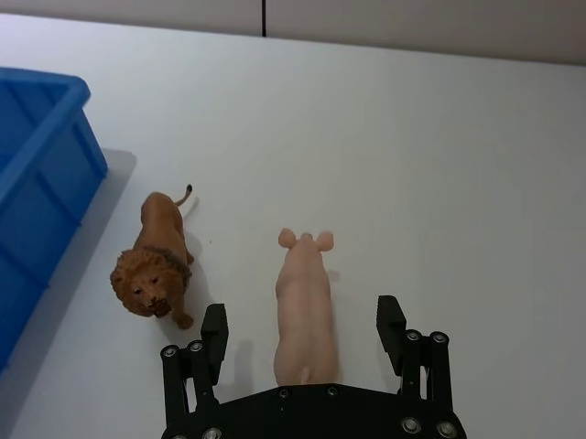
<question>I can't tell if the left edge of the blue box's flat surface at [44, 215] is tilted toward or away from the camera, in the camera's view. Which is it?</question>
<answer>Toward</answer>
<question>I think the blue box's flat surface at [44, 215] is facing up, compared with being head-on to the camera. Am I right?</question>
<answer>Nope</answer>
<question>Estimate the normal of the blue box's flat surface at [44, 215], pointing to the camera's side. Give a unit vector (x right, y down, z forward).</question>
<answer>(0.99, 0.12, 0.06)</answer>
